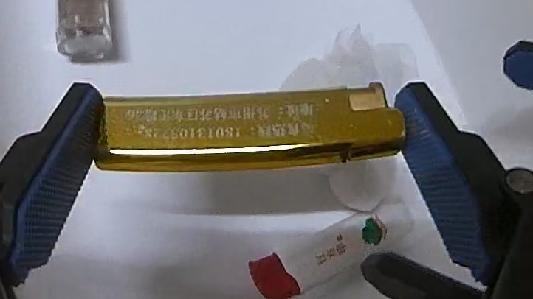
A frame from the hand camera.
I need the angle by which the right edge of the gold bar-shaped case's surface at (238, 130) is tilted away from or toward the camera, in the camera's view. toward by 4°
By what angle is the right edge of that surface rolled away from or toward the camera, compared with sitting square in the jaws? toward by 4°
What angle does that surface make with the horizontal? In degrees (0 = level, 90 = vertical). 16°
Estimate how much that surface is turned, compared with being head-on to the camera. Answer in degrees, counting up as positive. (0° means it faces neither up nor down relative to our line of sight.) 16
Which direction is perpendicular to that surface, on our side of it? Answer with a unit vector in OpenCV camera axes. [-0.01, -0.23, -0.97]
